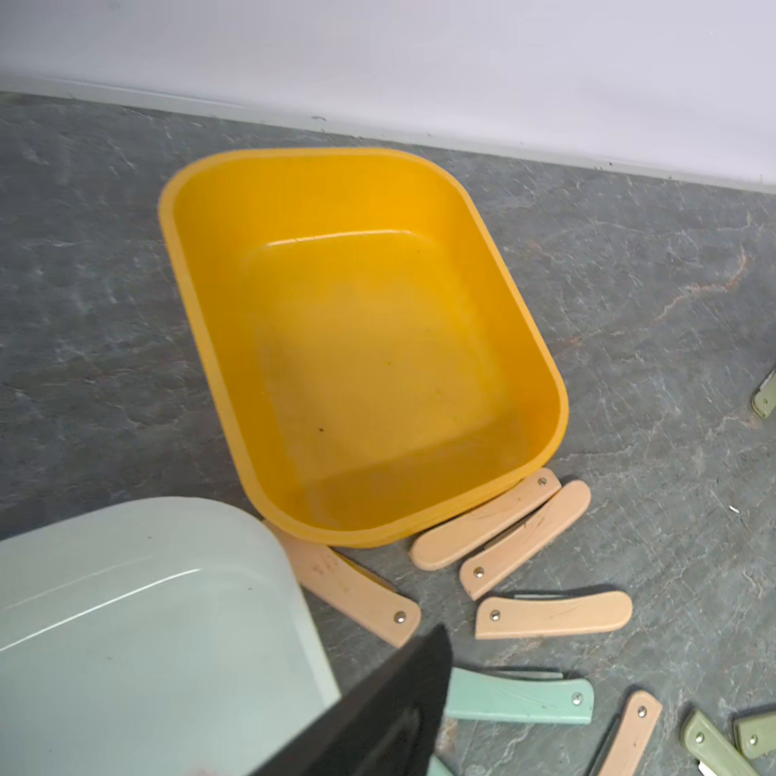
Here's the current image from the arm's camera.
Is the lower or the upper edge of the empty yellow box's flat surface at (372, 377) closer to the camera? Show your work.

Normal (right, down, forward): x=-0.06, y=-0.47, z=-0.88
Result: the lower edge

